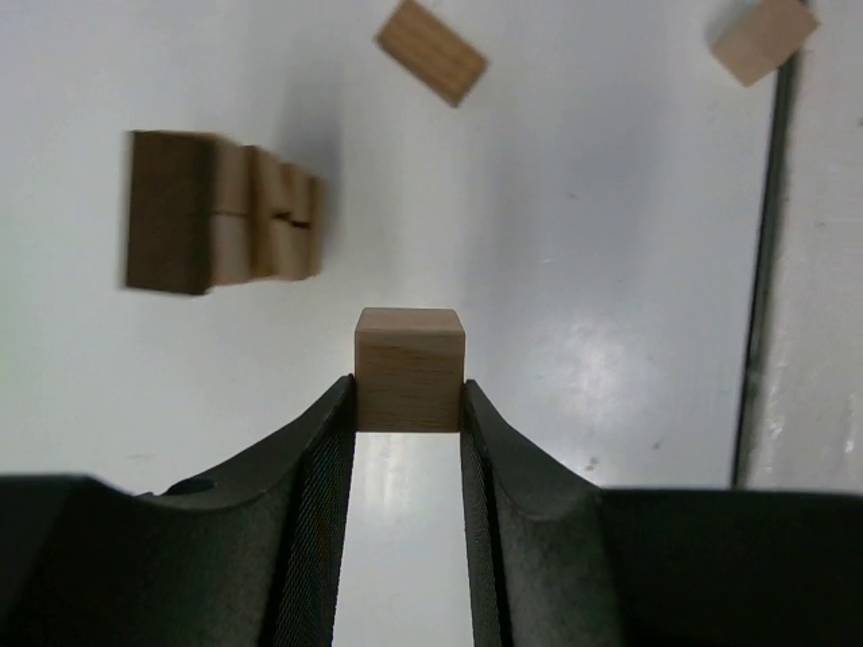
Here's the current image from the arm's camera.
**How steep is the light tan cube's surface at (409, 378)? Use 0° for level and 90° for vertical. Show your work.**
Normal (right, down, forward): x=0.02, y=0.13, z=-0.99
Up: x=-0.09, y=0.10, z=-0.99
Result: 6°

